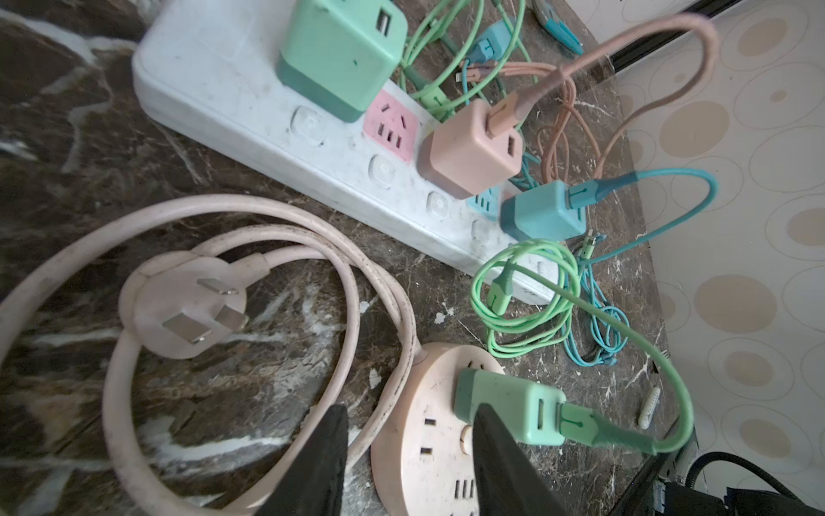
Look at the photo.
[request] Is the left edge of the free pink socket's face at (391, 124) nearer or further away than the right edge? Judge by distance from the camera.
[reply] nearer
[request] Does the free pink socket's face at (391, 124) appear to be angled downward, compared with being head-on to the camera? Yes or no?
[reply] no
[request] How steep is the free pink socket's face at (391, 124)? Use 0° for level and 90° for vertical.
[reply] 1°
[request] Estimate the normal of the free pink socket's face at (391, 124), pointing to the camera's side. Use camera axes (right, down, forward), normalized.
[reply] [0.63, -0.16, -0.76]
